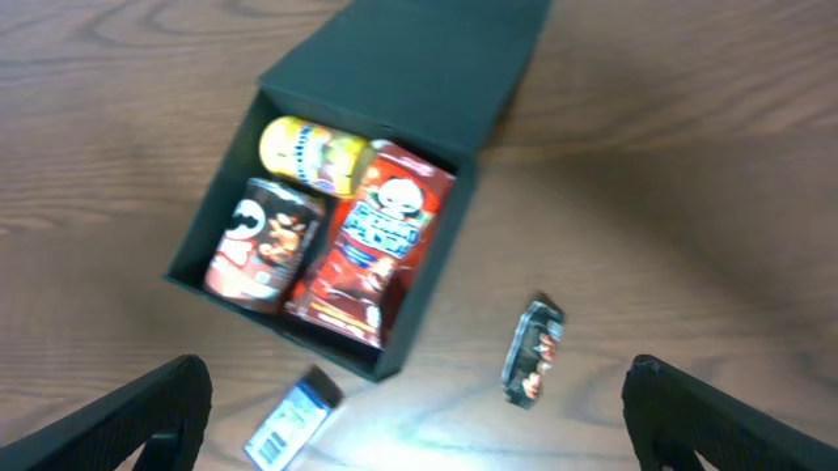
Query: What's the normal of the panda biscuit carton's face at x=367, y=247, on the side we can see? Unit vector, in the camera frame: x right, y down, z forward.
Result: [-0.02, -0.26, -0.96]
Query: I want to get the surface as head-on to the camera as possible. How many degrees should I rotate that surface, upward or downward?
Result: Turn it 14 deg down.
